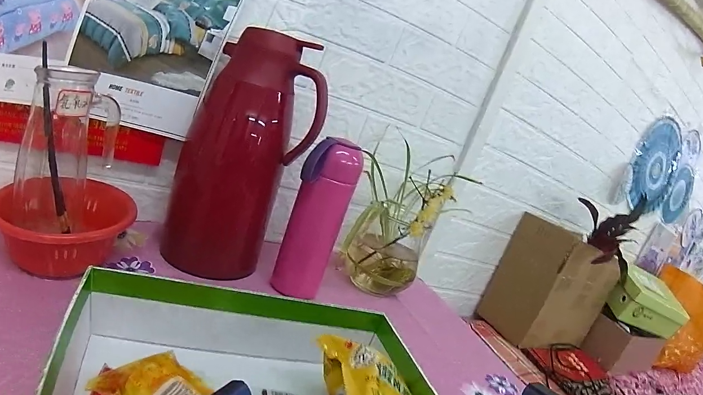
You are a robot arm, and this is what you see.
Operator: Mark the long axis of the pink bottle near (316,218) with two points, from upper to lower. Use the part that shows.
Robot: (346,140) and (289,296)
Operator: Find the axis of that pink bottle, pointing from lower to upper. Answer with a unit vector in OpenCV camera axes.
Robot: (0.36, -0.90, -0.24)
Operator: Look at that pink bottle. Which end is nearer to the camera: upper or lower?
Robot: the upper end
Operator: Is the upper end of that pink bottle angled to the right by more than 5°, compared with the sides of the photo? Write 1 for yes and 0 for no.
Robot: 1
